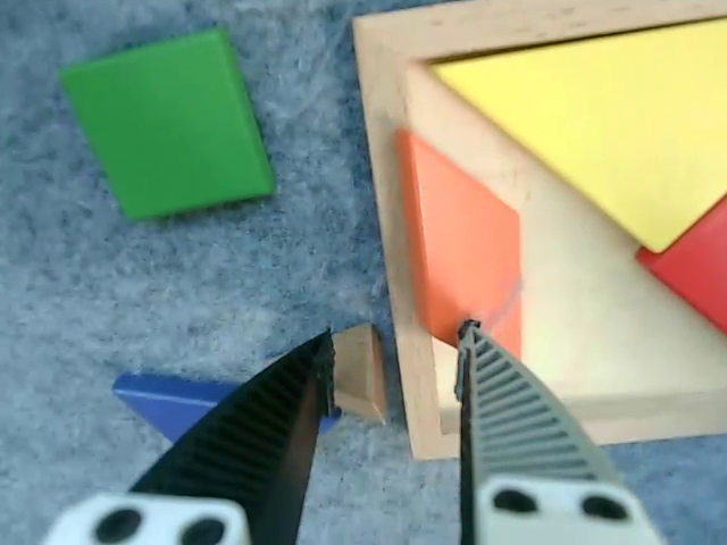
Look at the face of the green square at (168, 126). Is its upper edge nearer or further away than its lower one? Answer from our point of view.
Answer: Nearer.
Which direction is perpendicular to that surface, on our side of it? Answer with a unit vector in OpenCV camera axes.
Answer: [0.00, 0.46, -0.89]
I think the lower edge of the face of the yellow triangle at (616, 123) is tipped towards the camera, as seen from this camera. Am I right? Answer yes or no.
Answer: No.
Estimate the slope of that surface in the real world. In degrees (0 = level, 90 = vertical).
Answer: 1 degree.
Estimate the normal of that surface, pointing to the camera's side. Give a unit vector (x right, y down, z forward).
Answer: [-0.04, 0.45, -0.89]
